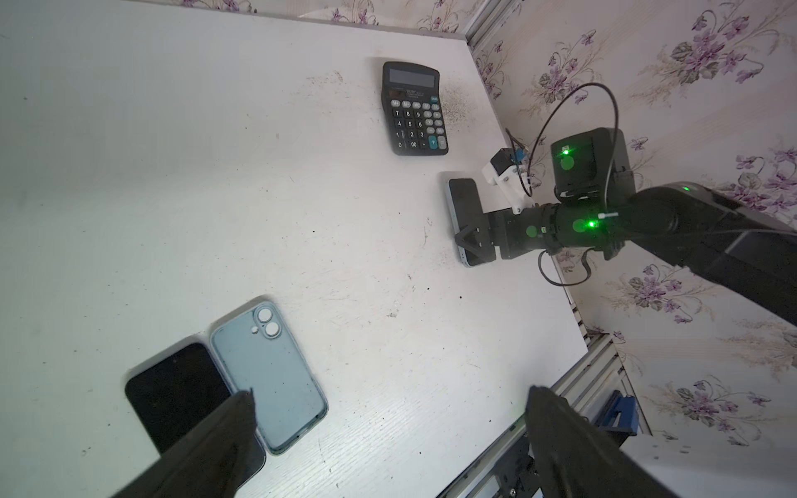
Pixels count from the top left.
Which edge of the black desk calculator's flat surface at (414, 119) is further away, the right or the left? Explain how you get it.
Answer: Normal (right, down, forward): [0.47, -0.10, -0.88]
Result: right
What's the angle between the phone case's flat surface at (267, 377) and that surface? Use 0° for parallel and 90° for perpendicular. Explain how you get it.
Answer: Normal (right, down, forward): [0.43, -0.22, -0.87]
Other normal: [0.47, -0.10, -0.88]
Result: 8°
